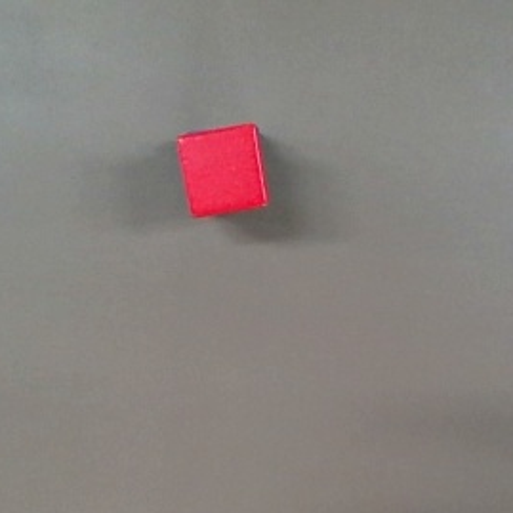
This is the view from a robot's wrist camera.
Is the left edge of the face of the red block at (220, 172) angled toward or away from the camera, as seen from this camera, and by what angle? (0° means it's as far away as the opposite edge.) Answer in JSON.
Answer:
{"direction": "away", "degrees": 5}
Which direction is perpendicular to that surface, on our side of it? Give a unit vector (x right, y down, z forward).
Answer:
[-0.04, 0.17, -0.98]
